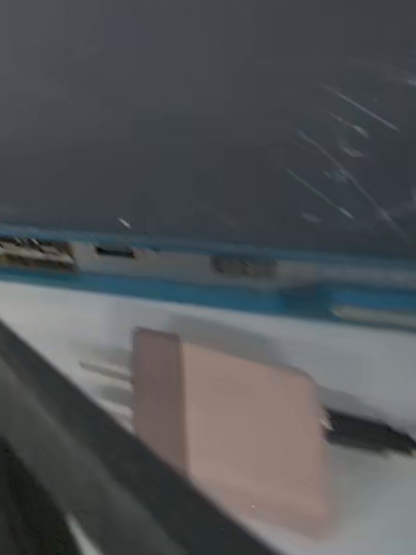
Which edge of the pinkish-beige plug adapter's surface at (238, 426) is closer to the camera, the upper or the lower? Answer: the lower edge
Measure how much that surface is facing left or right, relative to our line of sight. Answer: 7 degrees right
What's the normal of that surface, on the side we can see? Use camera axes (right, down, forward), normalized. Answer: (0.10, -0.43, -0.90)
